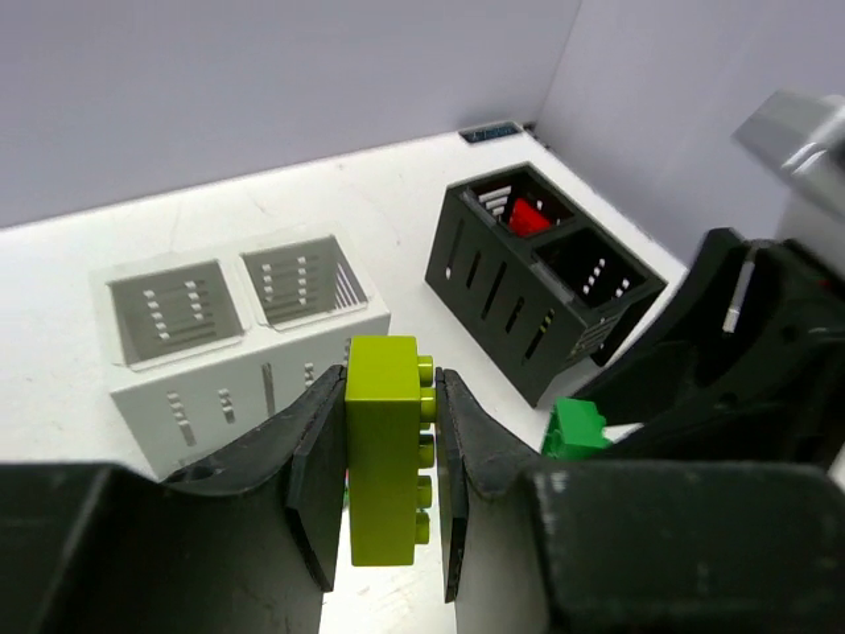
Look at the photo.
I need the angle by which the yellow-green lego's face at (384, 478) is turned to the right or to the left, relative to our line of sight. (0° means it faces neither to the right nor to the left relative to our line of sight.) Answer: 0 deg
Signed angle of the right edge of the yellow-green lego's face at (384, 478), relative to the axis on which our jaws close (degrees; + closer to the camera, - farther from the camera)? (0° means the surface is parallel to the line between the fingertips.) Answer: -3
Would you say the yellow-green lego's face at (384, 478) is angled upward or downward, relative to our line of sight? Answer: Down
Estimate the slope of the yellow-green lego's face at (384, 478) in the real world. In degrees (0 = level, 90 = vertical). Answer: 68 deg
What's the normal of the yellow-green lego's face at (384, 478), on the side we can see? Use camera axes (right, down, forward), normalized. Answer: x=0.05, y=0.48, z=-0.87
